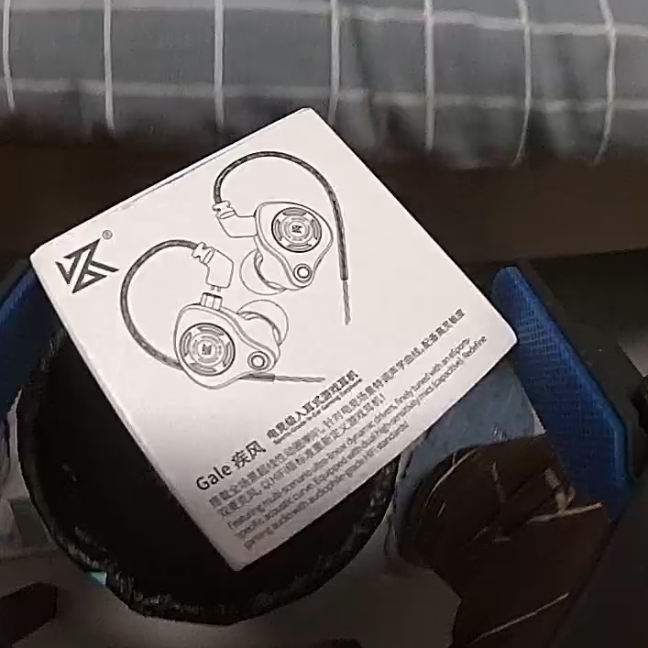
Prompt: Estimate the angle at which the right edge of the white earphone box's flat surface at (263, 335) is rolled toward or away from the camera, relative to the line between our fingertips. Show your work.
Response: Normal (right, down, forward): x=0.18, y=-0.27, z=-0.95
Line between the fingertips: x=1.00, y=-0.01, z=0.08
Result: 6 deg away from the camera

